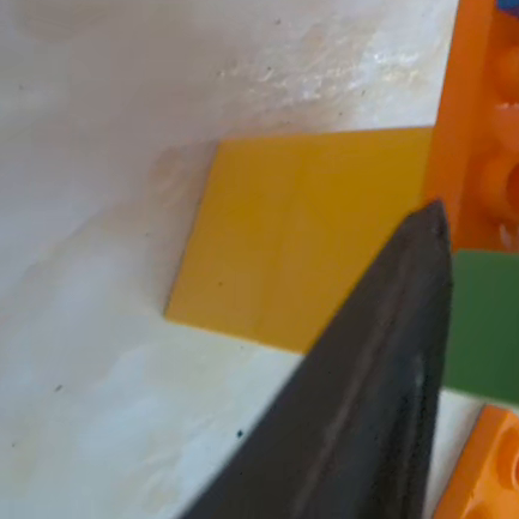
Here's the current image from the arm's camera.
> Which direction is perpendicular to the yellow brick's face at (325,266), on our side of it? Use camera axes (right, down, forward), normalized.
(-0.87, -0.13, -0.47)
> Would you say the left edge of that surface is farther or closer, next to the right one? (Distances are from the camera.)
farther
